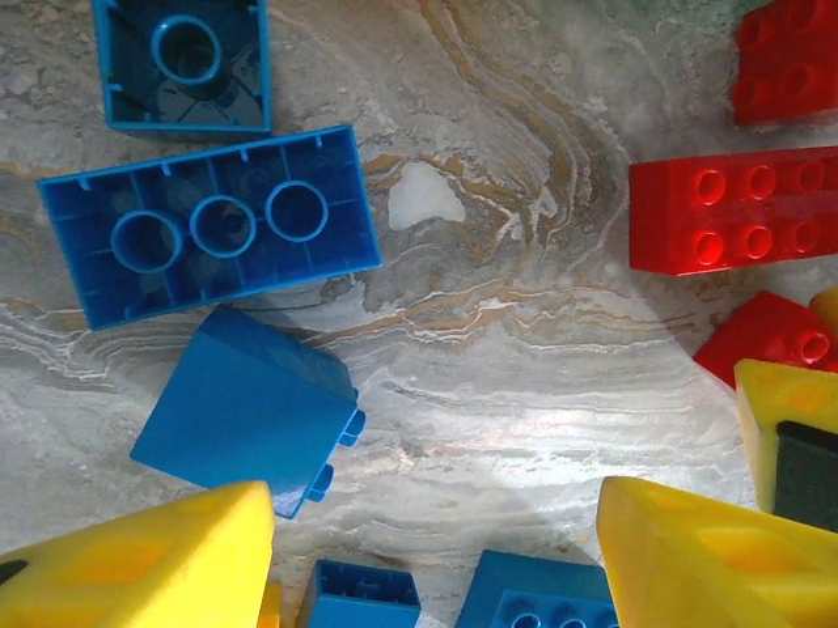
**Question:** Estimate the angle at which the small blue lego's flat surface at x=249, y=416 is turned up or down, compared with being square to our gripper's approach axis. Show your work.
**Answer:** Normal (right, down, forward): [0.20, 0.21, -0.96]
Fingers: [0.02, -0.43, 0.90]
Result: 13° up

